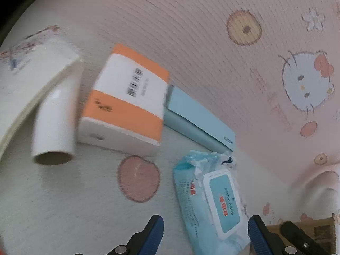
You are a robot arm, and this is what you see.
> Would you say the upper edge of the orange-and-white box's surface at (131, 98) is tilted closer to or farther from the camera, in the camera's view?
farther from the camera
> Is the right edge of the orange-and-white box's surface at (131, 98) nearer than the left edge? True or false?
false
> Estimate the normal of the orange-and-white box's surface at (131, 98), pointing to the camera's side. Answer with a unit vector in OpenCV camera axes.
(0.64, -0.31, -0.70)
